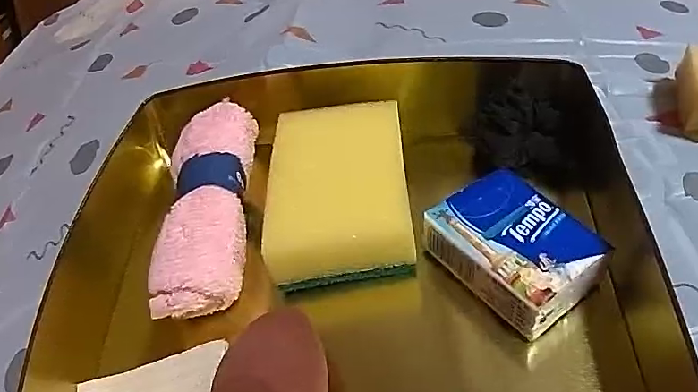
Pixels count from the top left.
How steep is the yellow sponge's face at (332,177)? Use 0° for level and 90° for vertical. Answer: 3 degrees
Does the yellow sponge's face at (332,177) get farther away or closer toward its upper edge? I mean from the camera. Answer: farther away
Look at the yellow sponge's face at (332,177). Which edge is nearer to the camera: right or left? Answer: right
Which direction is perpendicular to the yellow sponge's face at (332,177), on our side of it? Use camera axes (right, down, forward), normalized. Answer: (-0.12, -0.70, -0.70)
